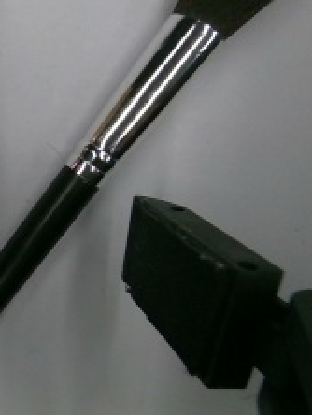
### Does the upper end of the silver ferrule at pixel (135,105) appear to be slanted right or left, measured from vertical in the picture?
Right

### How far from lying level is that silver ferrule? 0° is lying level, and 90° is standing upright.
1°

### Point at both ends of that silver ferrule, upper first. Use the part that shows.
(200,20) and (81,176)

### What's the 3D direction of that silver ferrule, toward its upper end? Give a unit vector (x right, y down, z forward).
x=0.61, y=-0.79, z=0.00

